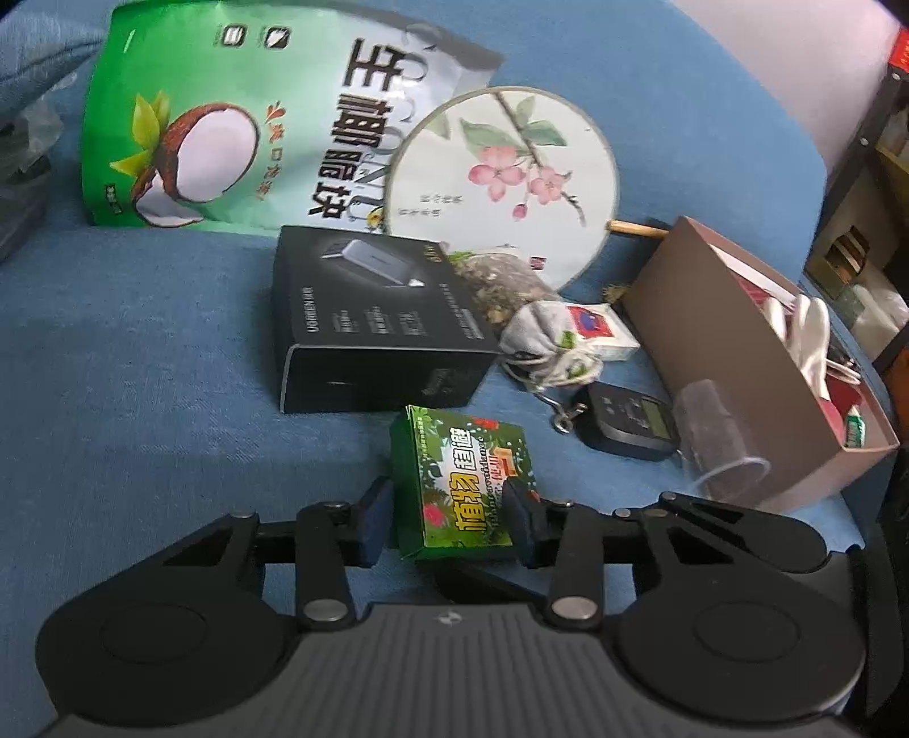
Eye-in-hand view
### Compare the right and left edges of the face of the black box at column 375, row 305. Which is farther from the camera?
the right edge

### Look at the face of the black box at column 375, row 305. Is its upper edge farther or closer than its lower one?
farther

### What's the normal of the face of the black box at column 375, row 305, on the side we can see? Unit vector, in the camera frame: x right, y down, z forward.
x=0.38, y=-0.66, z=-0.65

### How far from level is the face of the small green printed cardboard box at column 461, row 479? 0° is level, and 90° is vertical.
9 degrees

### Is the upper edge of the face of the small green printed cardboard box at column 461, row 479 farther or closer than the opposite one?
farther

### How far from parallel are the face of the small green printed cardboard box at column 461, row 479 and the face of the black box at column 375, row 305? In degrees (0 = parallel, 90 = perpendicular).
8 degrees

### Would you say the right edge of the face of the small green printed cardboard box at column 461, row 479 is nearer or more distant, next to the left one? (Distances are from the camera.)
more distant

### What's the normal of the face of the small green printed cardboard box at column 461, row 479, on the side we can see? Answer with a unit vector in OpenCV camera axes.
x=0.44, y=-0.55, z=-0.71

